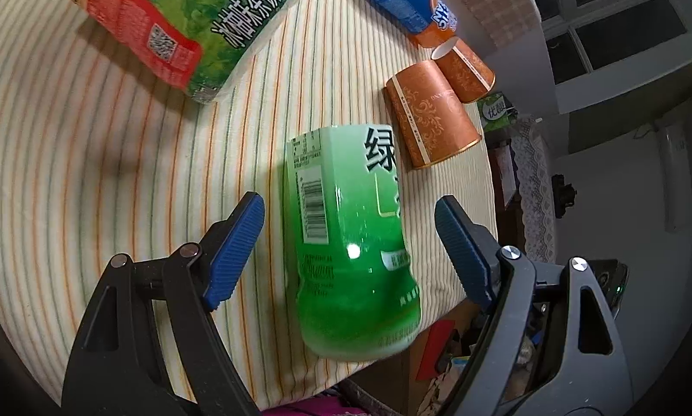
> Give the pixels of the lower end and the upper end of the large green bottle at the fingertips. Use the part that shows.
column 364, row 360 and column 337, row 126
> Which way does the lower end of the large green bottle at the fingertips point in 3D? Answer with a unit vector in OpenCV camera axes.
x=0.11, y=0.99, z=-0.07
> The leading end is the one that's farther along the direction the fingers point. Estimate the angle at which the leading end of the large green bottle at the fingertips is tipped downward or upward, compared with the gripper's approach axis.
53° upward
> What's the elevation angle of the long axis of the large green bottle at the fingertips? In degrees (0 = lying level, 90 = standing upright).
5°
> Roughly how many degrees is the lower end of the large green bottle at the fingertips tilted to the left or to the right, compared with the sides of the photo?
7° to the right
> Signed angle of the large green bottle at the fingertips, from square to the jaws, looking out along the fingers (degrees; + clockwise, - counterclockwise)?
-8
